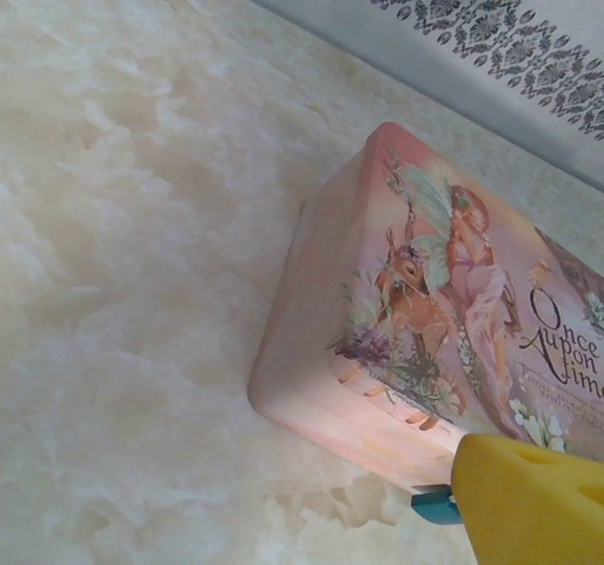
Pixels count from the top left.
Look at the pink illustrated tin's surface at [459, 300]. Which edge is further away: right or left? right
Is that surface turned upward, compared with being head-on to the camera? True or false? true
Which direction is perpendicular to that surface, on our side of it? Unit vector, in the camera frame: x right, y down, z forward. x=0.58, y=-0.42, z=-0.70
